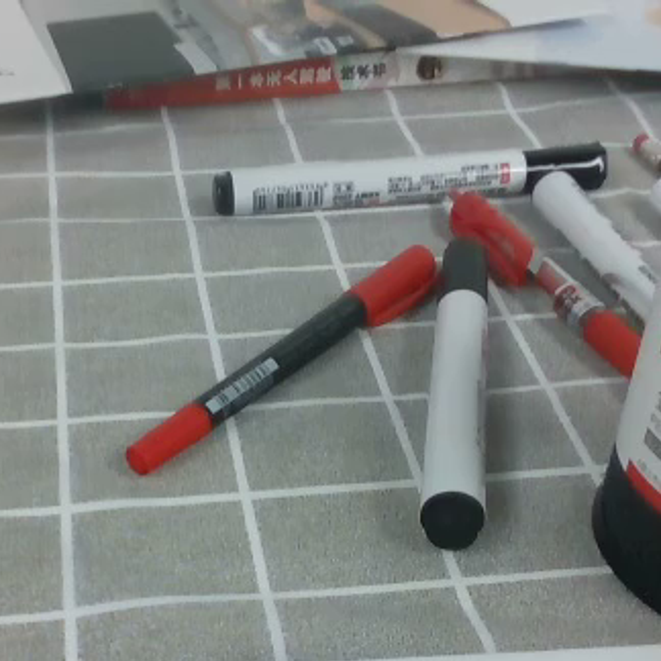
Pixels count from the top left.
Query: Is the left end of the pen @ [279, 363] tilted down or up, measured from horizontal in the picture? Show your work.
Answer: Ends: left [129, 464]; right [434, 256]
Result: down
